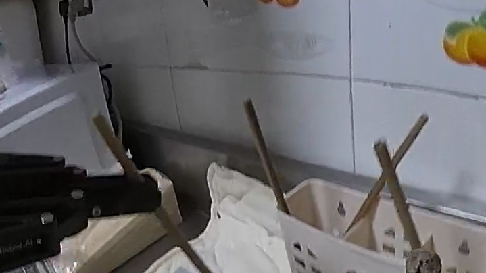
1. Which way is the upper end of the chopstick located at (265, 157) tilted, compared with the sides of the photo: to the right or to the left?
Left.
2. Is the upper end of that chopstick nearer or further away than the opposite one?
Nearer.
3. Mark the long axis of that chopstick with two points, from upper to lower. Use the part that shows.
(245, 99) and (286, 215)
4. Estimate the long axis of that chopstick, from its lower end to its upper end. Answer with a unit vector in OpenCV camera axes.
[-0.32, -0.85, -0.41]
